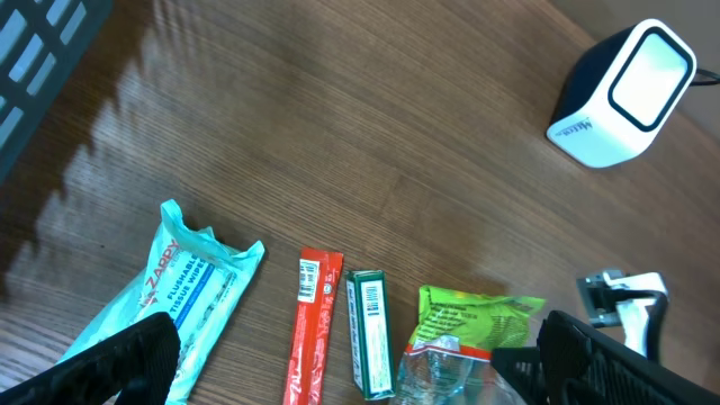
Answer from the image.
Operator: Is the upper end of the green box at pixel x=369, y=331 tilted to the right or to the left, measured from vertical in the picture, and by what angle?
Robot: Left by 5 deg.
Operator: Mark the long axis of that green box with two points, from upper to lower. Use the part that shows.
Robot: x=364, y=270 and x=376, y=399
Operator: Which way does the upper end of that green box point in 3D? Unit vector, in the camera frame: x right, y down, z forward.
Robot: [-0.09, -0.99, 0.07]
